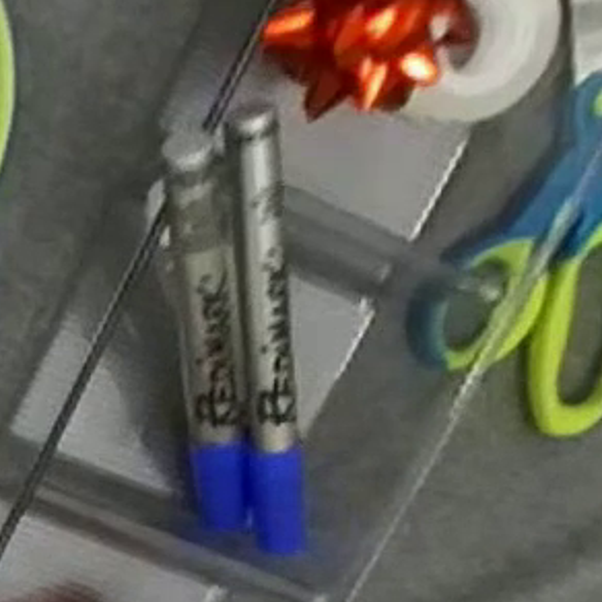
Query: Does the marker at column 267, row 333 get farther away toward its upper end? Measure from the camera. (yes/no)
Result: No
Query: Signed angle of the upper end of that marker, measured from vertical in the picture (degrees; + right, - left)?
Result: -4
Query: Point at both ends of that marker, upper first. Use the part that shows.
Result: column 252, row 101 and column 282, row 554
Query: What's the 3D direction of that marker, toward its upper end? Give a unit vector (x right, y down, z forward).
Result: [-0.09, -0.88, -0.47]
